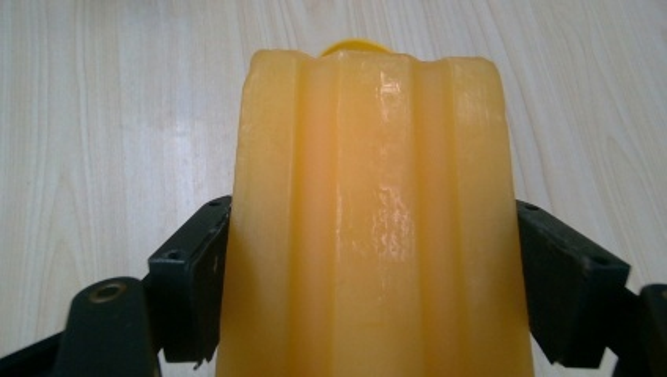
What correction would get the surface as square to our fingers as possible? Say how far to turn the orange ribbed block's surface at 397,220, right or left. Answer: turn it 1 degree left
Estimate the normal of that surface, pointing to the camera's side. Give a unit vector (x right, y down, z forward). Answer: (0.03, -0.22, -0.98)
